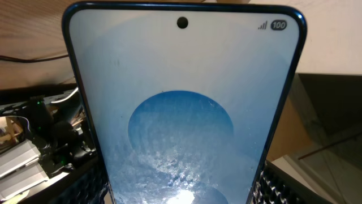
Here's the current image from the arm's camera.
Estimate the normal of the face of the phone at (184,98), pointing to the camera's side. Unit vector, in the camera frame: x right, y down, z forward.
x=-0.05, y=0.44, z=-0.90
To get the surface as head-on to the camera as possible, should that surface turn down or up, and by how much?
turn it up by 25 degrees
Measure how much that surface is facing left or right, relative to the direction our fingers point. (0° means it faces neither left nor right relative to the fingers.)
left by 2 degrees
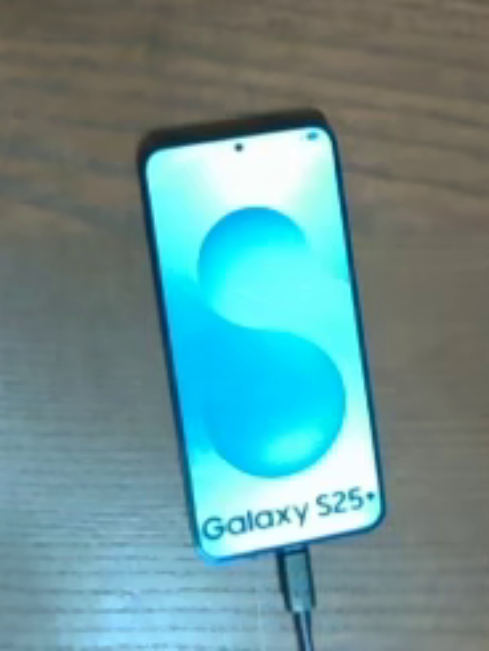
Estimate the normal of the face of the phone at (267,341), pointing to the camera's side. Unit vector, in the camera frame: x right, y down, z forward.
x=0.23, y=0.18, z=-0.96
